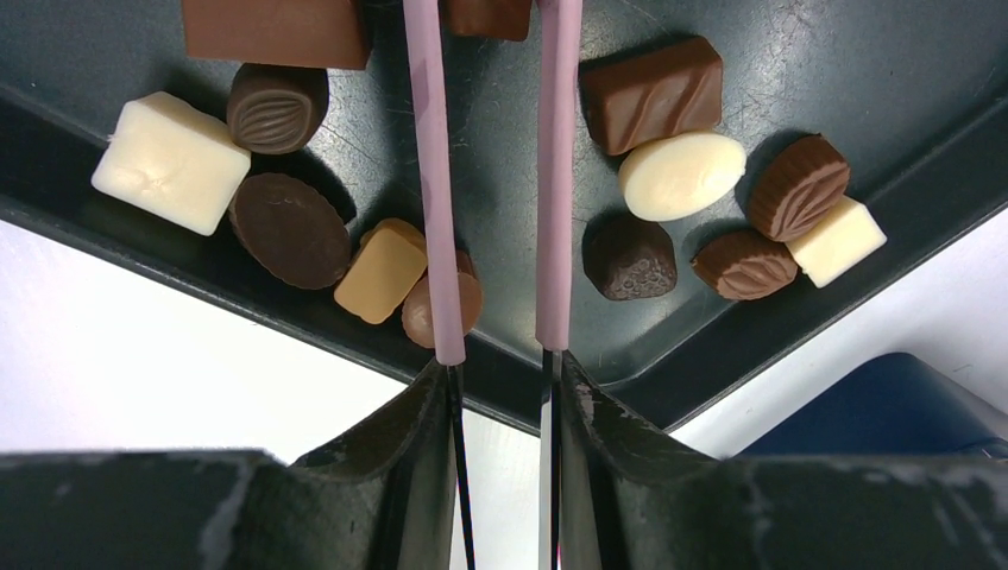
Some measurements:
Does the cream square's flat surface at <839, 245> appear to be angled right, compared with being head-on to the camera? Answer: yes
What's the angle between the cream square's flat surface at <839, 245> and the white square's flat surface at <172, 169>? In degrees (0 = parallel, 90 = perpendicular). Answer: 6 degrees
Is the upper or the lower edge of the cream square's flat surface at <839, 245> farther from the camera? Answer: lower
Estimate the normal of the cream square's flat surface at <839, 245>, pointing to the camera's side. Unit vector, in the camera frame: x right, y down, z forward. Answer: (0.16, 0.66, -0.74)
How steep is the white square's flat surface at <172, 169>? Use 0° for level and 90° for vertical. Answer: 5 degrees
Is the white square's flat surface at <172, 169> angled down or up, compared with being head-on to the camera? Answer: down
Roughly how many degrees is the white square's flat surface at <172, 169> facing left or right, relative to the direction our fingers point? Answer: 12 degrees right
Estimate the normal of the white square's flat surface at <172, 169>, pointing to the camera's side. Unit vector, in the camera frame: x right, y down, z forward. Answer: (0.20, 0.58, -0.79)
